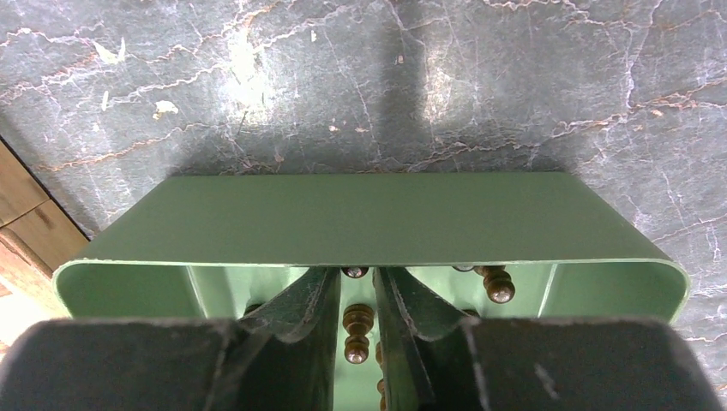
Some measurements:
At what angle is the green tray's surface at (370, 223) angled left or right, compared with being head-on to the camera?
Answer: 2 degrees left.
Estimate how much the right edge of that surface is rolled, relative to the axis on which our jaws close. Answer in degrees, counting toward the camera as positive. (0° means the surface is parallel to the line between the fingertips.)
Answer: 1
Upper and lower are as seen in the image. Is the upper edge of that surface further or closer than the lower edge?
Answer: Further.
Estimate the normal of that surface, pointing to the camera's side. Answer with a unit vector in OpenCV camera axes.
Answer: (-0.03, -0.87, -0.49)
